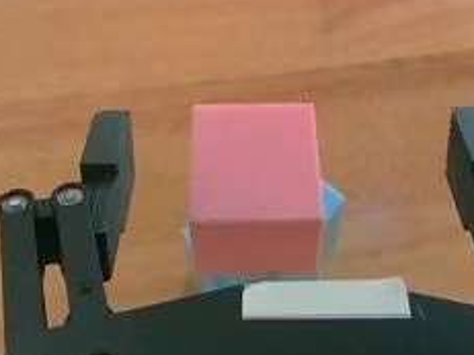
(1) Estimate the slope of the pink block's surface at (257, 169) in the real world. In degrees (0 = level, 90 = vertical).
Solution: 2 deg.
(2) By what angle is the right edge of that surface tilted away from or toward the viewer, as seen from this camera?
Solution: 2 deg toward the viewer.
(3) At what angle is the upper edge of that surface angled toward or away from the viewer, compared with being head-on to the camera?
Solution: 30 deg away from the viewer.
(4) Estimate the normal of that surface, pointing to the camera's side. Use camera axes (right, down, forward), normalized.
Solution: [-0.04, -0.49, -0.87]
